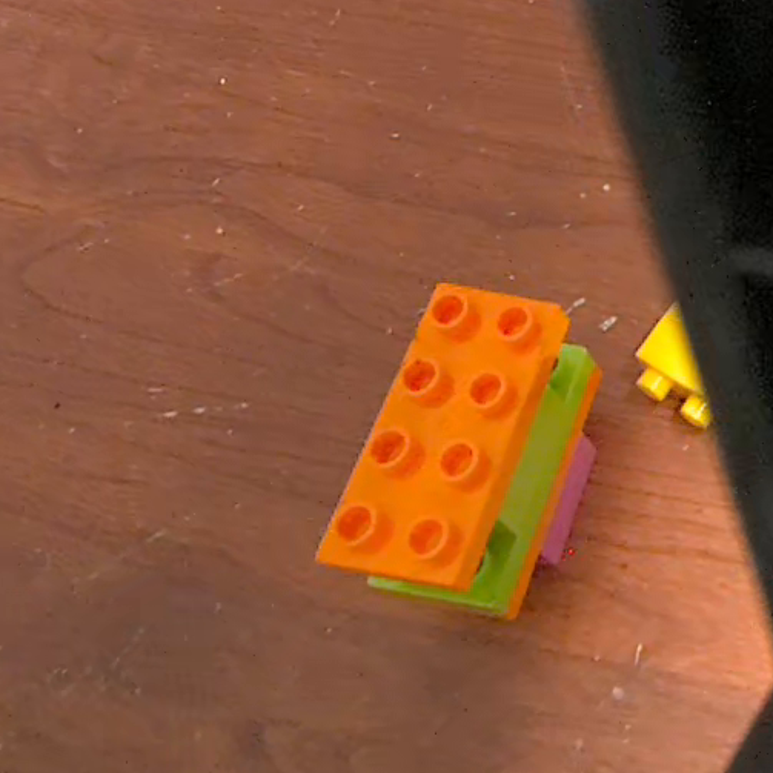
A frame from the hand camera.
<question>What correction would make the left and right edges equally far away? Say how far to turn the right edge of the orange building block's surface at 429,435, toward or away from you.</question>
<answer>turn it away from me by 16 degrees</answer>
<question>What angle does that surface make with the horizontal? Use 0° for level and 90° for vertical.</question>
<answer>5 degrees</answer>
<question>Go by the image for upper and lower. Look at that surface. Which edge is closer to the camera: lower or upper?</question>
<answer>lower</answer>
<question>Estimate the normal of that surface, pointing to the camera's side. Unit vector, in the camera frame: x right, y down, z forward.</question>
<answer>(-0.30, -0.31, -0.90)</answer>
